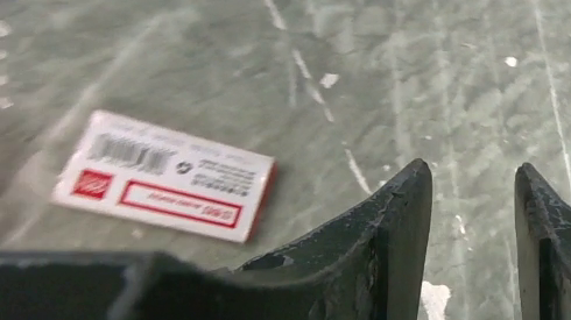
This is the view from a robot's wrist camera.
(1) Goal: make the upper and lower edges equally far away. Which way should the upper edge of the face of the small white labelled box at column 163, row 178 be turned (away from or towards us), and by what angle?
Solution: Turn it towards us by 6 deg
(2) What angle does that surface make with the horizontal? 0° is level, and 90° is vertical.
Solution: 2 deg
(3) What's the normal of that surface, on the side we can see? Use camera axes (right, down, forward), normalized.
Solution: x=0.10, y=-0.13, z=-0.99
